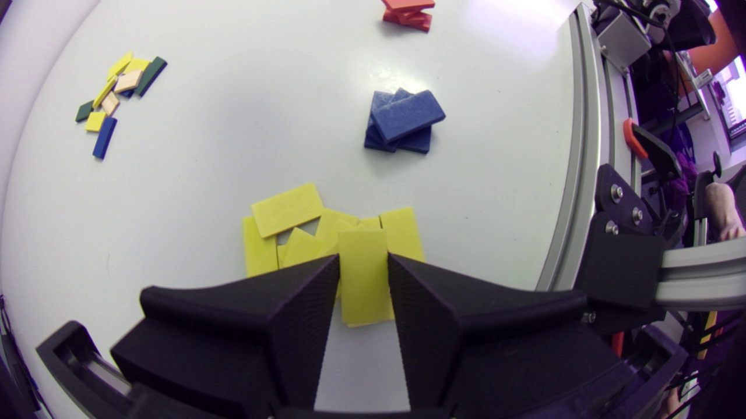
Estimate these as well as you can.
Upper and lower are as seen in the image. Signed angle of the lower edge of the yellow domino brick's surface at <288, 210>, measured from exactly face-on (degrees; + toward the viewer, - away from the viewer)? 8
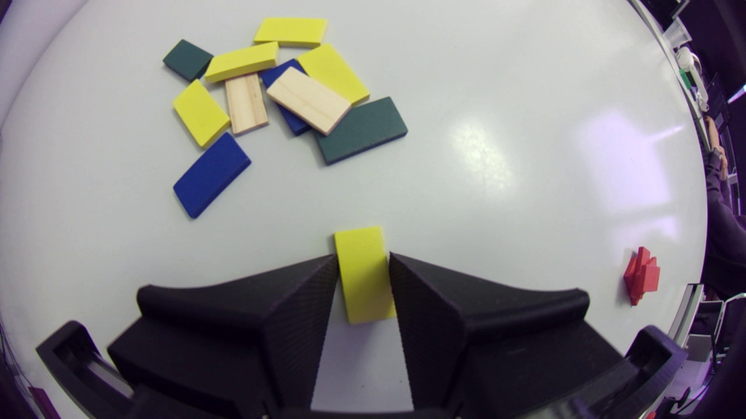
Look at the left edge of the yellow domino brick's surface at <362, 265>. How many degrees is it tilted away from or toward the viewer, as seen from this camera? Toward the viewer by 7°.
